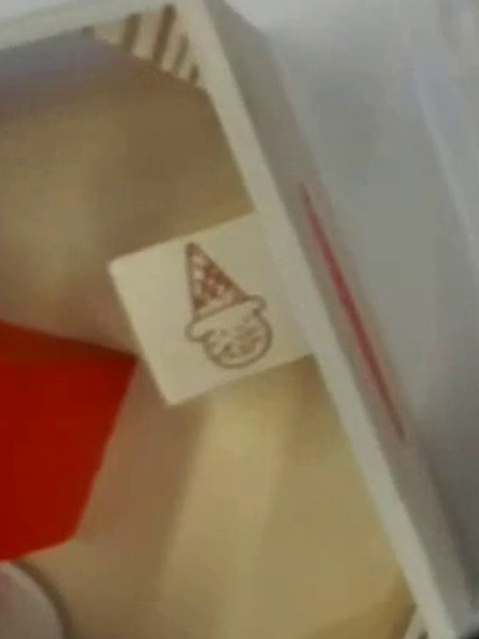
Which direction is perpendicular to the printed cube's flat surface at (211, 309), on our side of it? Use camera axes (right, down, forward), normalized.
[-0.19, 0.06, -0.98]
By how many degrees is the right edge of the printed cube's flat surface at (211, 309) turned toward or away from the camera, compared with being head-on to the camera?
toward by 12 degrees
